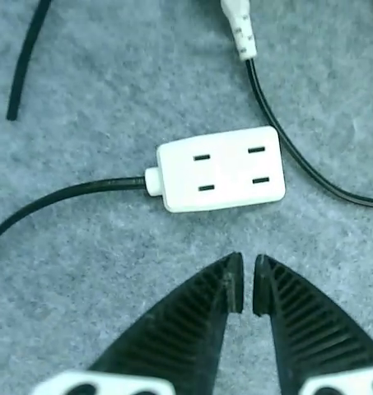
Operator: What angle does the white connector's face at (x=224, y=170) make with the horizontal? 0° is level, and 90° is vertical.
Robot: 4 deg
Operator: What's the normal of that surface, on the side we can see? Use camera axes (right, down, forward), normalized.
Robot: (-0.22, 0.08, -0.97)
